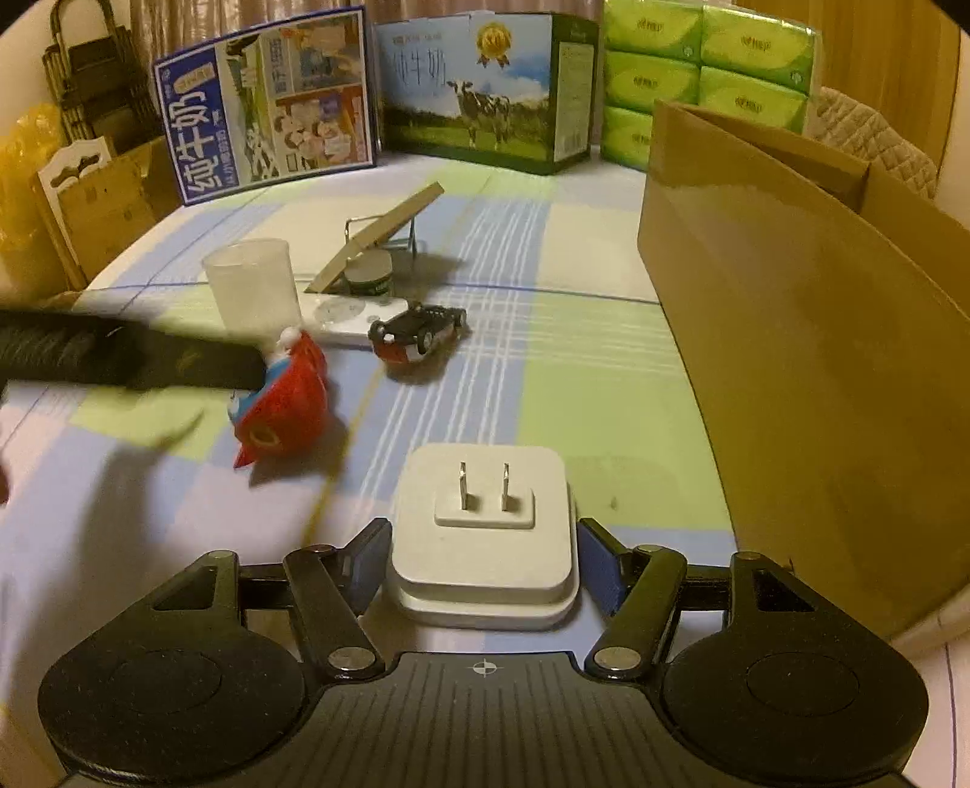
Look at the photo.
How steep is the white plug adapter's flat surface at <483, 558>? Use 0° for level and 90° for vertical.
3°.
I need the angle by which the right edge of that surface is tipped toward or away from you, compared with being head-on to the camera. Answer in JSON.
{"direction": "none", "degrees": 0}
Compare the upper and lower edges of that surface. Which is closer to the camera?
The lower edge.
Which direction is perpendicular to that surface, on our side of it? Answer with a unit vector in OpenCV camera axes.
[0.00, -0.76, -0.65]
